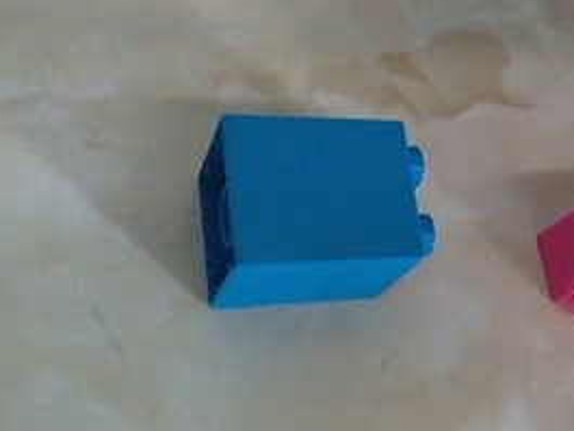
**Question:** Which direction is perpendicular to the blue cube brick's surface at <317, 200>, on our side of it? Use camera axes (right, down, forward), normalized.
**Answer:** (0.21, -0.35, -0.91)

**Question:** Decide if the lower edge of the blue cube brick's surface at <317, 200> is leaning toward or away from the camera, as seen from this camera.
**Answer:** Toward the camera

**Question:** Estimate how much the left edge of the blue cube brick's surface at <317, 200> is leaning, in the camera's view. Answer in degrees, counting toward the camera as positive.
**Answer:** 15

